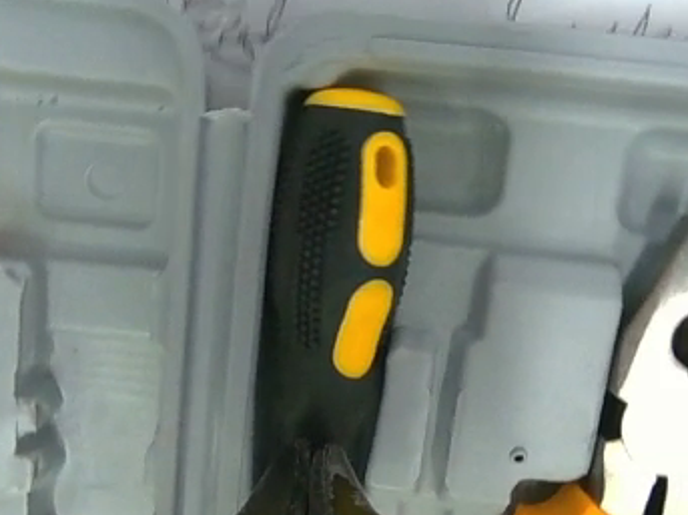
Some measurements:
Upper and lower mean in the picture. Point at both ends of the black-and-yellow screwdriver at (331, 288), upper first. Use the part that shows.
(360, 89) and (303, 478)

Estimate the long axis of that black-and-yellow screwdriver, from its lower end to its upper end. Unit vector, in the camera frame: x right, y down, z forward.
(0.14, -0.97, -0.20)

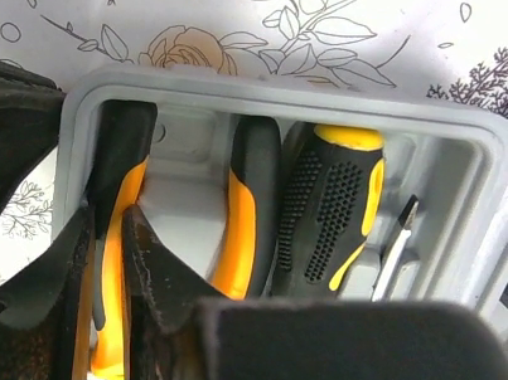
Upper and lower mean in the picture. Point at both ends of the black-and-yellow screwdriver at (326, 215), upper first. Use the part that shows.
(351, 126) and (302, 304)

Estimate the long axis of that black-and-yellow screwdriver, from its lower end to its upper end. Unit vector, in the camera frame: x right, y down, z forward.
(0.17, -0.88, -0.45)

